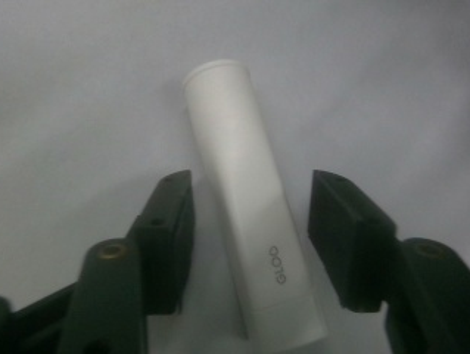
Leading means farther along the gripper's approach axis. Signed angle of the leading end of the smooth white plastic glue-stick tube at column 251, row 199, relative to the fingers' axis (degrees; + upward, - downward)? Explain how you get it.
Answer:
Ends: upper column 214, row 61; lower column 291, row 348
Axis, lower to upper (right, down, forward): (-0.25, -0.94, 0.23)
Fingers: (-0.04, -0.30, 0.95)
Result: 58
